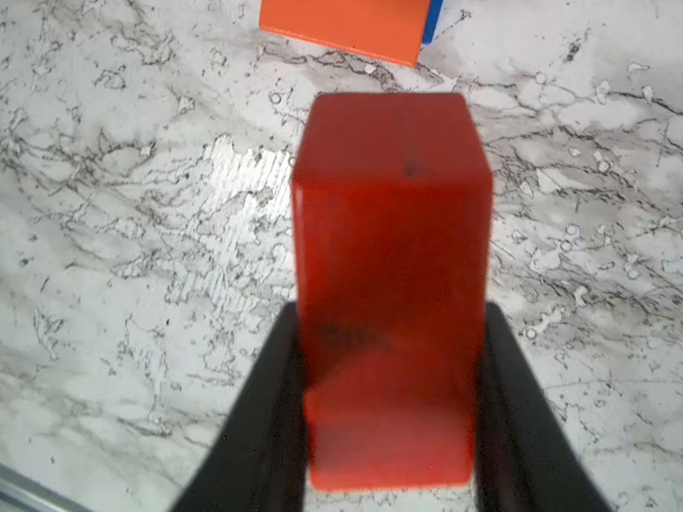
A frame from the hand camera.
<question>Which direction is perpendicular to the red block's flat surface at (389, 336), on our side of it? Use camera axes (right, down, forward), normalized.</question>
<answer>x=-0.09, y=0.61, z=-0.79</answer>
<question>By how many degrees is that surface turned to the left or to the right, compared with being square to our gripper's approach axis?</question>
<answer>0°</answer>
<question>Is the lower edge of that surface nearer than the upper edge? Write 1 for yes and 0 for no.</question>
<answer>0</answer>
